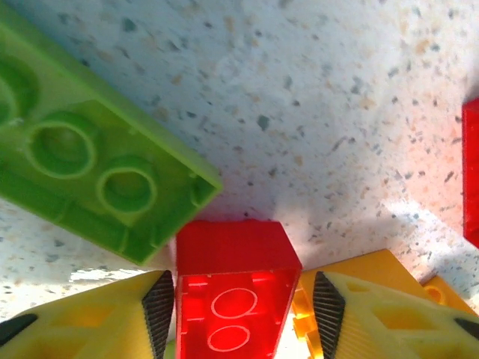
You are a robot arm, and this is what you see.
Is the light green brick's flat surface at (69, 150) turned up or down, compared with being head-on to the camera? down
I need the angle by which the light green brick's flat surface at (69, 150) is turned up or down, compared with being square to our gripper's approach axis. down by 3 degrees
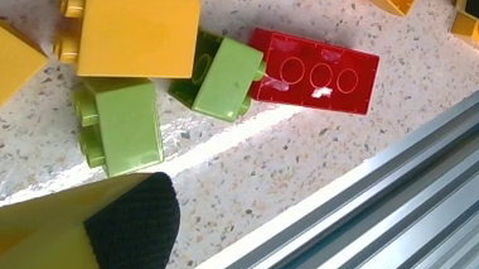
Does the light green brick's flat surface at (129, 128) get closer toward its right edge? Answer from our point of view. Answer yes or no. no
